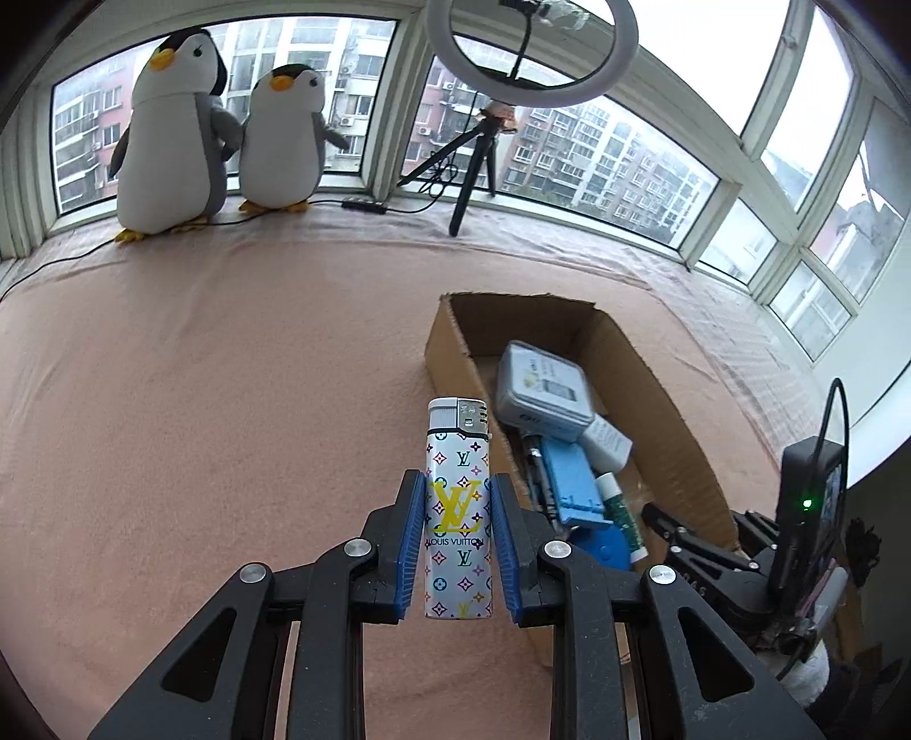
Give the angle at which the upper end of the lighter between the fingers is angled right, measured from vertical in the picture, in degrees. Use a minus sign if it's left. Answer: 1
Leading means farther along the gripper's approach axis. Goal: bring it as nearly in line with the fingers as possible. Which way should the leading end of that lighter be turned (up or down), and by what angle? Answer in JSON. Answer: {"turn": "down", "degrees": 45}
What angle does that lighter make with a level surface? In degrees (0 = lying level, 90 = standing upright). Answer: 11 degrees.
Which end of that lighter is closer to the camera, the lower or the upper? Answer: The lower end.
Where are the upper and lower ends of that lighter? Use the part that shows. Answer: (x=460, y=397) and (x=457, y=619)
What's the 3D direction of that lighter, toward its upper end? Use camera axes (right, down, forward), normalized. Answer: x=0.02, y=-0.84, z=0.54
